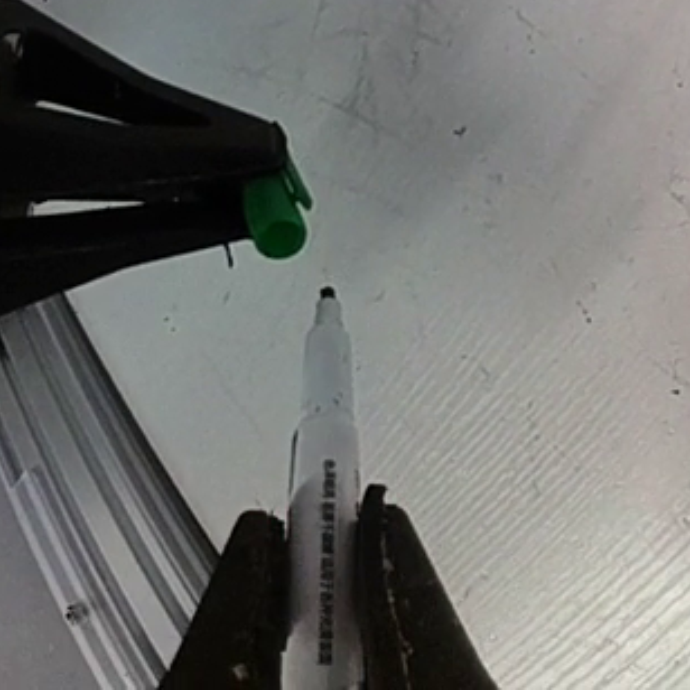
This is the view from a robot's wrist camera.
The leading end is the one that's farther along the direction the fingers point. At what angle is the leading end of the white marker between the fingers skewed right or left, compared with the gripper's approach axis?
right by 2°
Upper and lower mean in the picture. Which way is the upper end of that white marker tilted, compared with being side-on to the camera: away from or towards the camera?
away from the camera
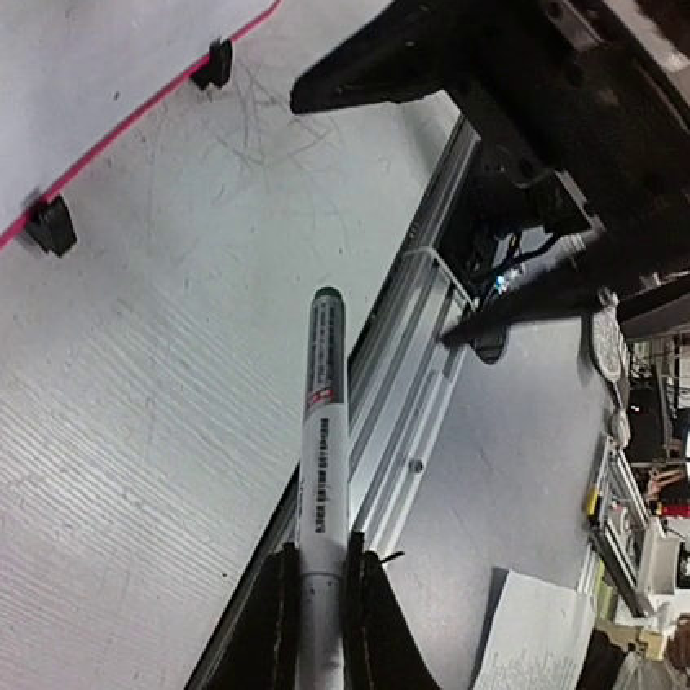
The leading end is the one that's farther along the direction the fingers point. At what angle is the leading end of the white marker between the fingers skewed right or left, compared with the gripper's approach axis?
right by 2°
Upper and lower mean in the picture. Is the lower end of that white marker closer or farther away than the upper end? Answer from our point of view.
closer
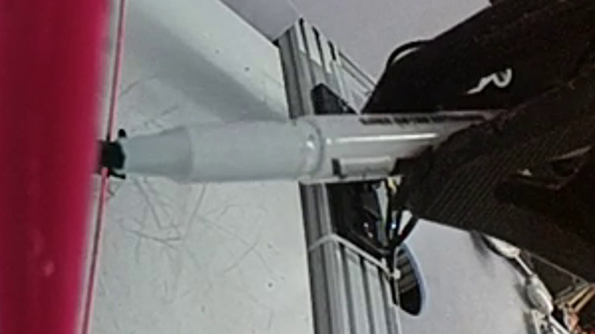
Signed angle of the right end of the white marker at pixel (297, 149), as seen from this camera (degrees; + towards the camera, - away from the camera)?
-37
